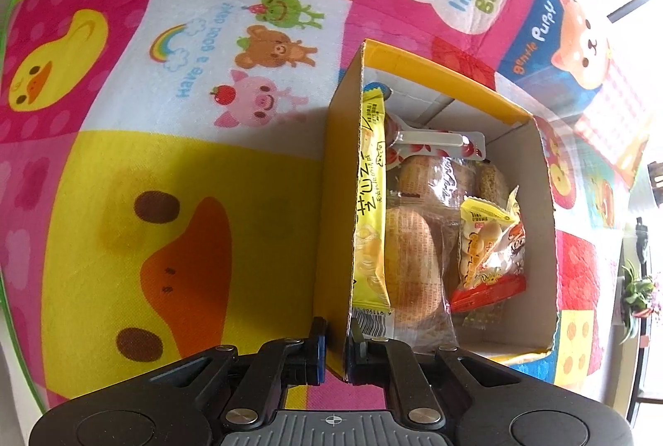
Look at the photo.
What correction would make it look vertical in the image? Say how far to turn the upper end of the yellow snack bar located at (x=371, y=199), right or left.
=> turn it left by 2°
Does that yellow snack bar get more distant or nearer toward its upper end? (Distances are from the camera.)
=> more distant
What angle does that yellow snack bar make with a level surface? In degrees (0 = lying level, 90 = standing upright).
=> 3°
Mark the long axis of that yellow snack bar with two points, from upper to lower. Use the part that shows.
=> (x=372, y=88) and (x=366, y=310)
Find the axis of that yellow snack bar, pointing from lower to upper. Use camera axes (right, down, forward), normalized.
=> x=0.07, y=-0.95, z=0.30
